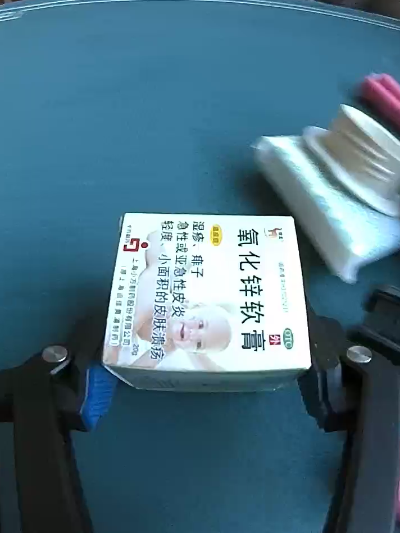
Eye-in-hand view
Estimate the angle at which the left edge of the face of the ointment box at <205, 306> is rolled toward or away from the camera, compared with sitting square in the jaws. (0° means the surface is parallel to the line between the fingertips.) away from the camera by 2 deg
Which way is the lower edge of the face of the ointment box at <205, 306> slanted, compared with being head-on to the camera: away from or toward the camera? toward the camera
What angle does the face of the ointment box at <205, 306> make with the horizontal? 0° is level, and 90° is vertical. 7 deg
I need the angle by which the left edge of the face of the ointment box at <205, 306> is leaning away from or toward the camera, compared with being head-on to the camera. away from the camera by 1 deg
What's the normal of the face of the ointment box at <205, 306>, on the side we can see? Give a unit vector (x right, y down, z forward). [-0.03, -0.39, -0.92]
